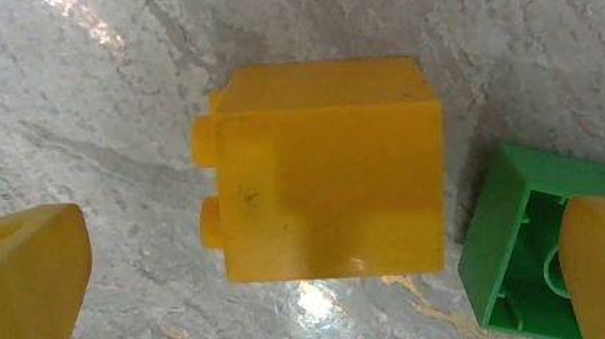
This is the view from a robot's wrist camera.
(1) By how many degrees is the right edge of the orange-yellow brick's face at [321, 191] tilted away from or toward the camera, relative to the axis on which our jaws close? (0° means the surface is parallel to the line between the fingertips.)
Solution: away by 1 degree
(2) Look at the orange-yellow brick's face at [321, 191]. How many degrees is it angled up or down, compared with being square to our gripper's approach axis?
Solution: up by 17 degrees
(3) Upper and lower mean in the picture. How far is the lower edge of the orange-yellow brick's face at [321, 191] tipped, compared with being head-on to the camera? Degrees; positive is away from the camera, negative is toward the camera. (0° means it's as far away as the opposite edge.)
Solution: 26
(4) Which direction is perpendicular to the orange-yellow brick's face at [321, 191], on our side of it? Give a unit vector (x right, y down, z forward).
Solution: [-0.02, 0.40, -0.91]
